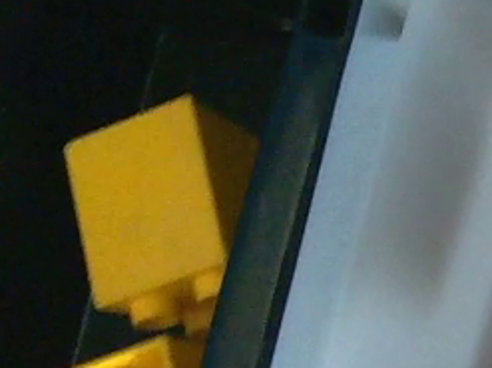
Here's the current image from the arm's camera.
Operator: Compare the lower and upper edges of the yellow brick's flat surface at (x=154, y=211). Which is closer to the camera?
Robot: lower
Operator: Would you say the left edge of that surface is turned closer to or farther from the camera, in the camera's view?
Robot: farther
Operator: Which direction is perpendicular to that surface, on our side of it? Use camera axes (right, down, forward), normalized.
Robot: (-0.57, -0.26, -0.78)
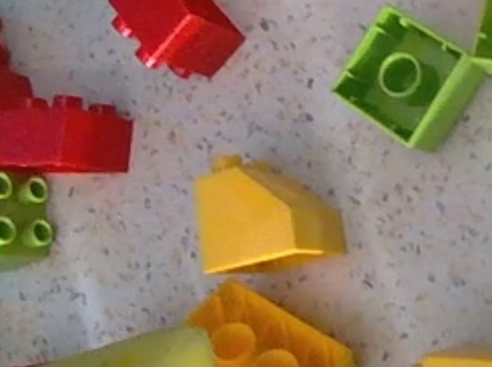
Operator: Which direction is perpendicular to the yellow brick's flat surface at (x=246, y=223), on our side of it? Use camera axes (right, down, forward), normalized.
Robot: (-0.56, -0.11, -0.82)
